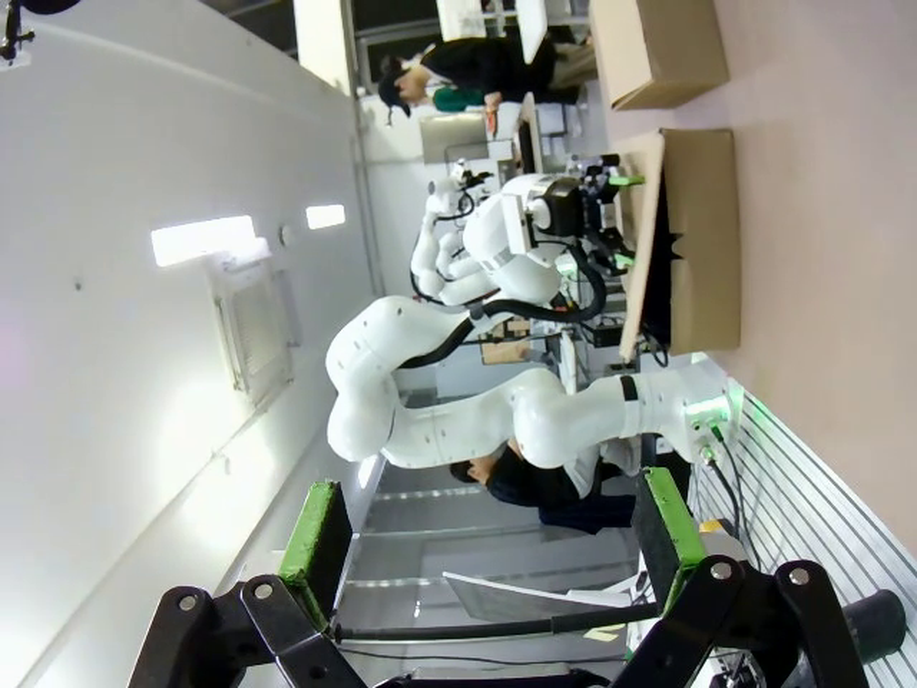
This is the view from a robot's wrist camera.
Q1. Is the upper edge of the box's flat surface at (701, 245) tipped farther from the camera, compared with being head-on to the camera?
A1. no

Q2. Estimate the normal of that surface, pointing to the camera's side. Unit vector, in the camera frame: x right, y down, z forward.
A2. x=-0.01, y=0.31, z=-0.95

